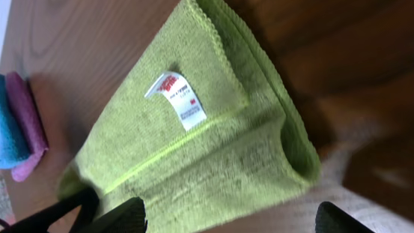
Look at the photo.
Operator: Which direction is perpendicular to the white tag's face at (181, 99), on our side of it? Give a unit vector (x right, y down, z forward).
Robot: [-0.63, 0.26, -0.74]
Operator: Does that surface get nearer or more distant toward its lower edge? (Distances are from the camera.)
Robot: More distant.
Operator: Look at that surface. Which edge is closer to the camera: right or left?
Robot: Right.
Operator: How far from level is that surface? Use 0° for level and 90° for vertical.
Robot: 8°.
